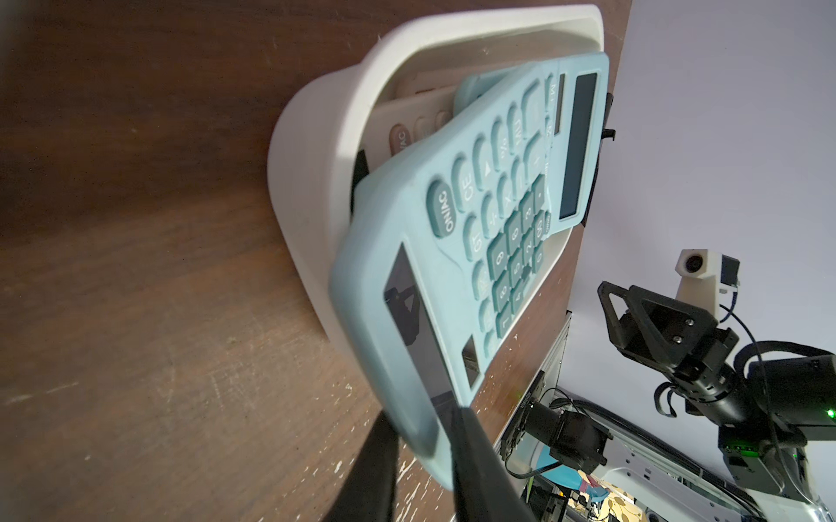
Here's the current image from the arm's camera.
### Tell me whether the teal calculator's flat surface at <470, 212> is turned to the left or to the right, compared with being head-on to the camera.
Right.

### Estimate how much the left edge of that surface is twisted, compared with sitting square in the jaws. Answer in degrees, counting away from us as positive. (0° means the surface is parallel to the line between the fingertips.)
-53

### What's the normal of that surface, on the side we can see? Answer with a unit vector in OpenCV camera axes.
(0.79, 0.13, -0.60)

